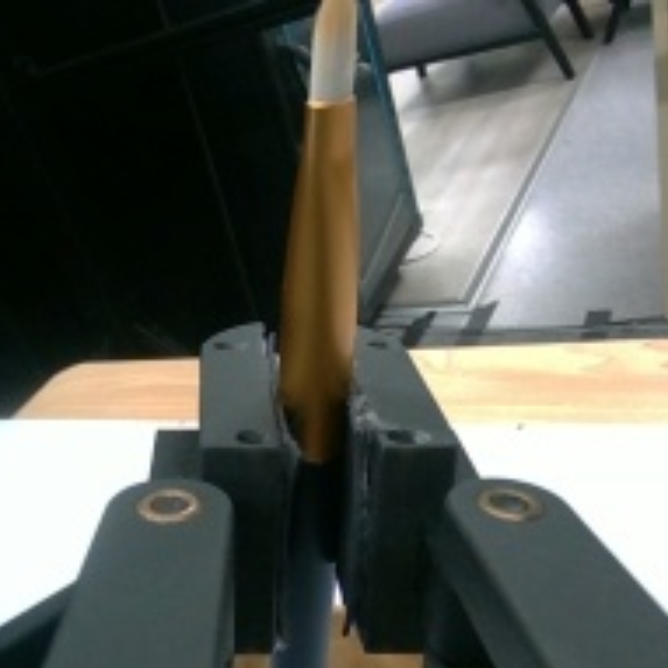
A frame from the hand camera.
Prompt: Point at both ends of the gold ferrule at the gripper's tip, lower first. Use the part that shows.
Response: (x=312, y=460) and (x=334, y=99)

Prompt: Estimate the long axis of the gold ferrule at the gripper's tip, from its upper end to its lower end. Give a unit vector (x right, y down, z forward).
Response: (-0.06, 0.98, 0.18)

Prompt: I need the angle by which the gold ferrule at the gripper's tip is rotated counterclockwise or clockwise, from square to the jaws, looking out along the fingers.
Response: 2° clockwise

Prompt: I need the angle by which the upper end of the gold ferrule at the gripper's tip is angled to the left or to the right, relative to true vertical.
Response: 22° to the right

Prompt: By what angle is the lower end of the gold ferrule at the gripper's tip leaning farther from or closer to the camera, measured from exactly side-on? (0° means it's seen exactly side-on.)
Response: 7° farther from the camera

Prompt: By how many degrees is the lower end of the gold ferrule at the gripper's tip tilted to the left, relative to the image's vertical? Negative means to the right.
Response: 4

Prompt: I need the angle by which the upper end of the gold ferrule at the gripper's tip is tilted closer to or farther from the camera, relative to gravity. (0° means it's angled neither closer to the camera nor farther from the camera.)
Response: 17° farther from the camera

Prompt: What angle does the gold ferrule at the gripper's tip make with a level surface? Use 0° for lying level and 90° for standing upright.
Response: 63°

